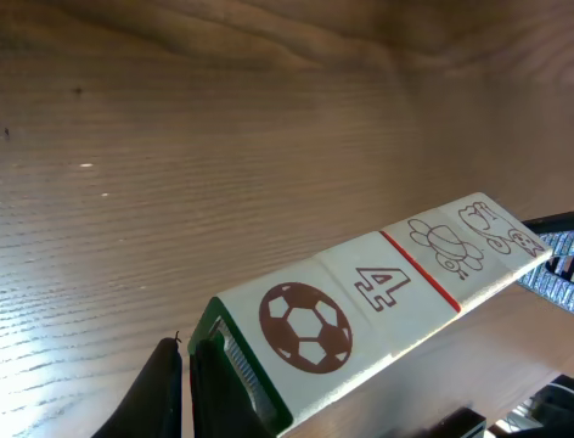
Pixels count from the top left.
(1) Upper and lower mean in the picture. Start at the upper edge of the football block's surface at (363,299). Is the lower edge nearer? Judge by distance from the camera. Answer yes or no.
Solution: yes
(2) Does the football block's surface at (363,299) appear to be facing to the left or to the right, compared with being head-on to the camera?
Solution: to the right
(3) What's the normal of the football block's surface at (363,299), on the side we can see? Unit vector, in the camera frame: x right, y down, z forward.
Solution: (0.38, -0.68, -0.63)
